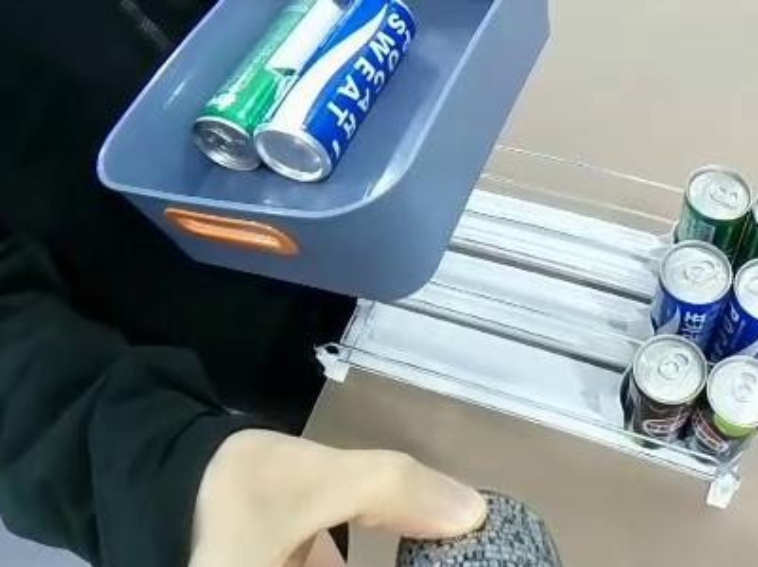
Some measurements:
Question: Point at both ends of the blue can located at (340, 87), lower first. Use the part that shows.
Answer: (281, 174) and (403, 3)

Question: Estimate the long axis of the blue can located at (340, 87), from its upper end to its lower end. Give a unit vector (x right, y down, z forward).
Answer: (-0.42, 0.82, -0.39)

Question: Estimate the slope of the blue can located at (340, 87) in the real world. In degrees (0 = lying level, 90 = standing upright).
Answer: 2 degrees

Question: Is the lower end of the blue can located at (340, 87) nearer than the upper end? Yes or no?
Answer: Yes

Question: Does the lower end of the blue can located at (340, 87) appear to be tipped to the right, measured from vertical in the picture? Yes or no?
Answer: No

